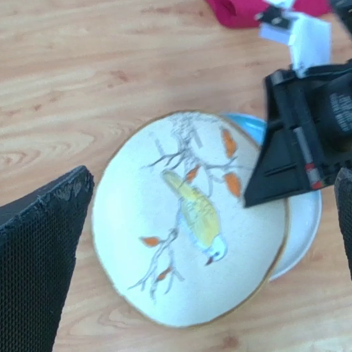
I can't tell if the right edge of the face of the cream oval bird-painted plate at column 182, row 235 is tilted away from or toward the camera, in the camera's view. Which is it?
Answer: toward the camera
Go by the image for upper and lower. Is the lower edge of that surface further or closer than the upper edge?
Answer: closer
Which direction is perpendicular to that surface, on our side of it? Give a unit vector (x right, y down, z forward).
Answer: (-0.28, -0.30, -0.91)
